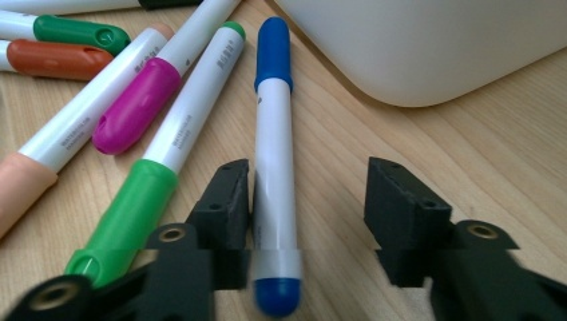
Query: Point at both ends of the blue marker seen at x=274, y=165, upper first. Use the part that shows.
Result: x=274, y=18 and x=275, y=316
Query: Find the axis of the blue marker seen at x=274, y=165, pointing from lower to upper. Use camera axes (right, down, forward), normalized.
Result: (-0.02, -0.85, 0.52)
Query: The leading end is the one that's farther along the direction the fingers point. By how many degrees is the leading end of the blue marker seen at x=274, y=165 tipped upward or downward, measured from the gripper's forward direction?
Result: 41° upward
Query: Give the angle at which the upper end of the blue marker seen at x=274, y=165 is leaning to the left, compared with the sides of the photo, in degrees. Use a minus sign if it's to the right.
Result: 0
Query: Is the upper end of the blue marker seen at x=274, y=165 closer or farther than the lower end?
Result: Farther
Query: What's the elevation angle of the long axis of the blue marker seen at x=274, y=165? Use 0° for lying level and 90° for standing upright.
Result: 0°
